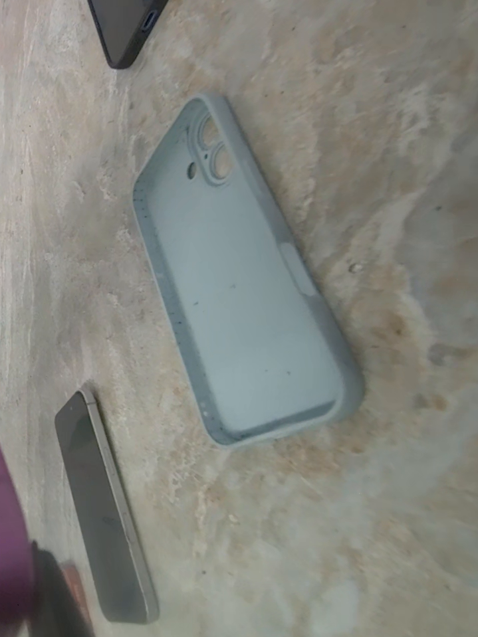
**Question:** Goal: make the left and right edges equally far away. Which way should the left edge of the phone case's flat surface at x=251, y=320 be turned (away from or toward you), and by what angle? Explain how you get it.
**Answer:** Normal (right, down, forward): x=-0.72, y=0.09, z=-0.68
Result: turn it 45 deg toward me

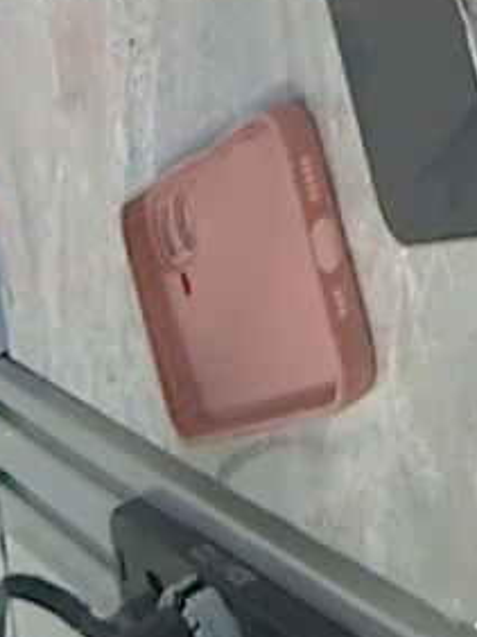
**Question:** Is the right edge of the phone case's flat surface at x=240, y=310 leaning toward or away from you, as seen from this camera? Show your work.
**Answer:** Normal (right, down, forward): x=-0.87, y=0.37, z=-0.32
Result: toward

